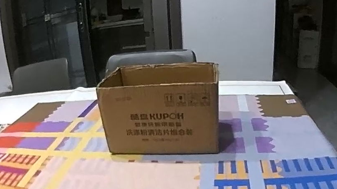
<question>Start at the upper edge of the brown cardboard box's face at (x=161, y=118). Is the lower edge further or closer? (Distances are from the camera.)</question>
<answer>further</answer>
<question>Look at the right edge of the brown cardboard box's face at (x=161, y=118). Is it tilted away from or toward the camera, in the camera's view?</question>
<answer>toward the camera</answer>
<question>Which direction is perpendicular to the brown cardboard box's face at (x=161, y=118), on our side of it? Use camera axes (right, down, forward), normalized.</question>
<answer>(-0.17, 0.39, -0.91)</answer>
